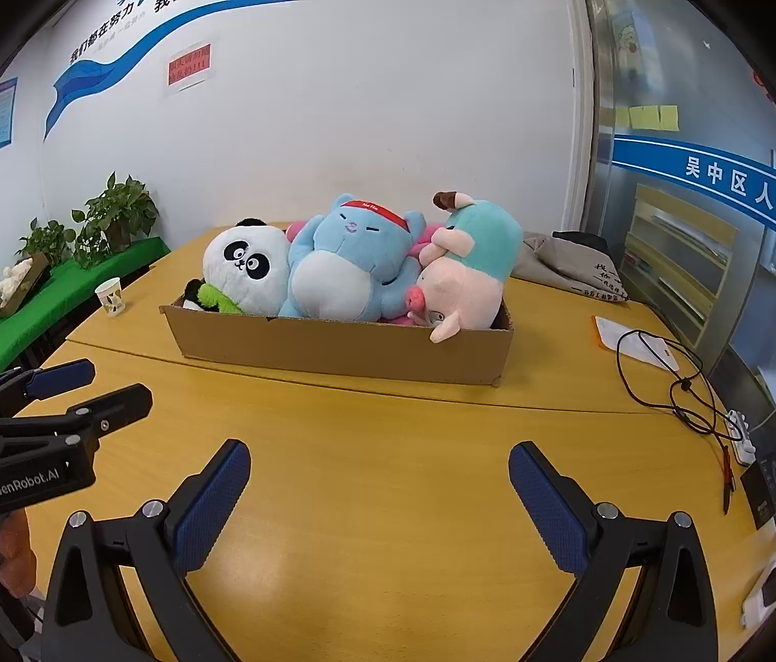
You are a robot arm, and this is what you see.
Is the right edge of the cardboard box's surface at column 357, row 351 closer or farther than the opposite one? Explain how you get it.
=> Normal (right, down, forward): x=-0.09, y=0.61, z=-0.79
Result: Closer
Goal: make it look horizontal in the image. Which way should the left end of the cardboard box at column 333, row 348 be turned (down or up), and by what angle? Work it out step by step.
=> Ends: left column 158, row 331; right column 511, row 365
Result: Turn it 6° down
